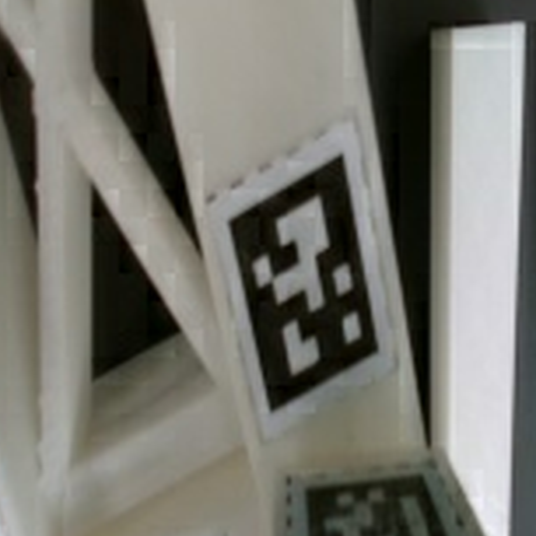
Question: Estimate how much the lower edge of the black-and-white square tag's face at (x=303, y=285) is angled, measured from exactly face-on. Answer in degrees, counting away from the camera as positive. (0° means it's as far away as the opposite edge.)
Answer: 12

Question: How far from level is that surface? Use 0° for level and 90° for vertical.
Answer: 1 degree

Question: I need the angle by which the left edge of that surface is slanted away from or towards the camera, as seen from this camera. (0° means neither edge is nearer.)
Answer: Away from the camera by 2 degrees

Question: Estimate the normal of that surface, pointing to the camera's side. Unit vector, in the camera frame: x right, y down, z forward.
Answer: [-0.09, 0.20, -0.98]

